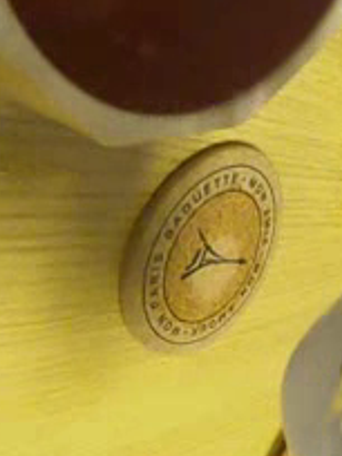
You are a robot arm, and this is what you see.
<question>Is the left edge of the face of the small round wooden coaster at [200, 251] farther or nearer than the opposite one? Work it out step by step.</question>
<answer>Normal (right, down, forward): x=0.70, y=0.32, z=-0.64
Result: nearer</answer>
